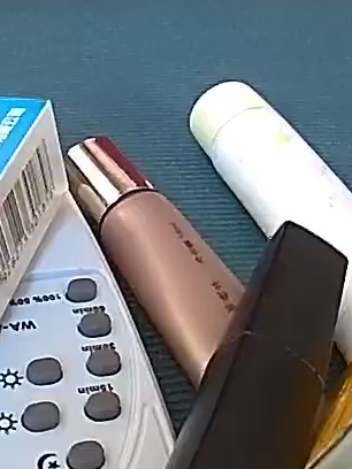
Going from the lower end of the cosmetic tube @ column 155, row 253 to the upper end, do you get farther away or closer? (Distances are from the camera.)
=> Farther away
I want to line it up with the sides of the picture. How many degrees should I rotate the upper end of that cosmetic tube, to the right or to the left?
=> Turn it to the right by 36 degrees
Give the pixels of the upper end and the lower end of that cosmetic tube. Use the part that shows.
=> column 73, row 144 and column 232, row 365
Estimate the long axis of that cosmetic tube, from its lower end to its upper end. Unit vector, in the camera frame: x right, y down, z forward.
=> (-0.49, -0.65, 0.58)
